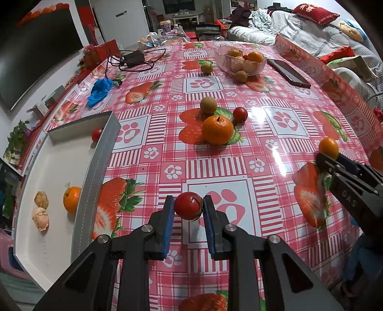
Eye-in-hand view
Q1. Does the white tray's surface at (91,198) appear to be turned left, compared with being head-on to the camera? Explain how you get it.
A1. Normal (right, down, forward): [1.00, 0.00, -0.01]
Result: no

